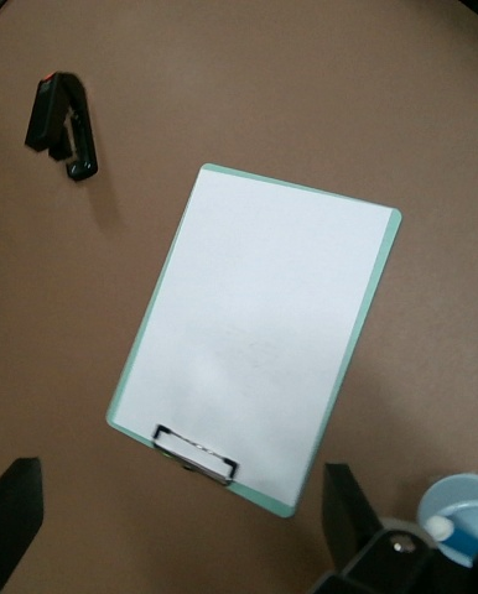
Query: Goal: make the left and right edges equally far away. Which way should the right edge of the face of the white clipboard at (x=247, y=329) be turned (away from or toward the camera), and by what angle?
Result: Turn it away from the camera by 18°.
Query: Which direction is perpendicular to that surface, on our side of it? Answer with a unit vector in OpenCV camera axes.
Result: (-0.32, -0.17, -0.93)
